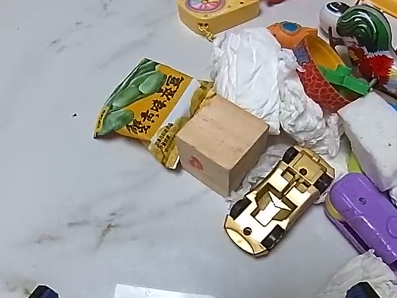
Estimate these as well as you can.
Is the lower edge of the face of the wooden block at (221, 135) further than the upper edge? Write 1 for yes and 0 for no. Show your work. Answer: Normal (right, down, forward): [-0.06, -0.50, -0.86]
Result: 0
